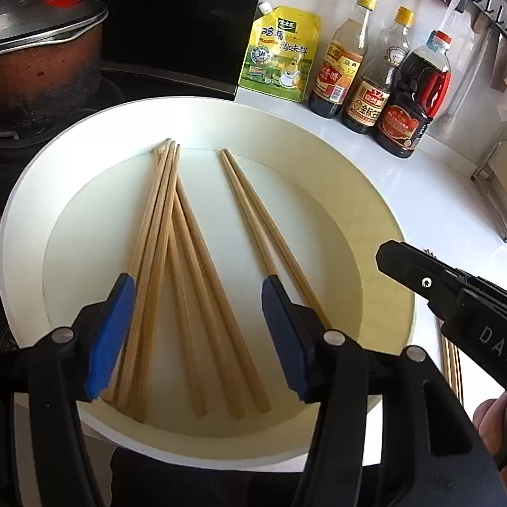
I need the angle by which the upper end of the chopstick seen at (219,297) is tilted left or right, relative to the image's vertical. 22 degrees left.
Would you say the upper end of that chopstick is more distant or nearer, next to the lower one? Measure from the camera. More distant.
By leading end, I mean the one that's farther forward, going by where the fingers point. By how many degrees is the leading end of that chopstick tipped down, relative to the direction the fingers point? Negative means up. -35
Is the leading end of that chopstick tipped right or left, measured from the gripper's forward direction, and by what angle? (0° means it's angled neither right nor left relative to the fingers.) 22 degrees left.
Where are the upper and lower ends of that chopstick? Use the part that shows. (173,180) and (267,411)
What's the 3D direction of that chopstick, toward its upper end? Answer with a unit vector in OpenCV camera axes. [-0.41, -0.81, 0.41]
